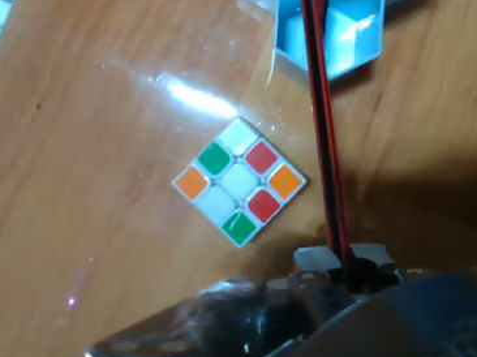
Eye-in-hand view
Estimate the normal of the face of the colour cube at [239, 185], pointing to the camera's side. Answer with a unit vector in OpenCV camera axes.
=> [-0.04, 0.08, -1.00]
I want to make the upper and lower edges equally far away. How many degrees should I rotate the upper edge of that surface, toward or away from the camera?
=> turn it 5 degrees away from the camera
